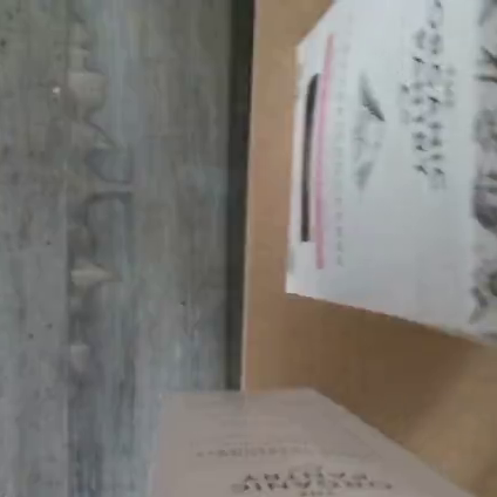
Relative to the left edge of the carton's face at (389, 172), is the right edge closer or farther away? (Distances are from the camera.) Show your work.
Normal (right, down, forward): (-0.98, 0.01, -0.19)
Result: closer
